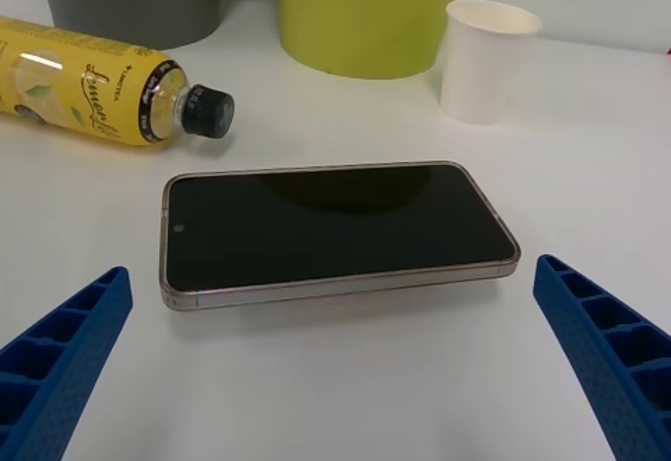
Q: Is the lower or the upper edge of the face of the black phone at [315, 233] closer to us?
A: lower
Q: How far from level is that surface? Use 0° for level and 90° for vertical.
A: 0°
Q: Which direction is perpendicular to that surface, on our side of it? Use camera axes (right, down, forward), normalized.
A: [0.11, -0.74, -0.66]
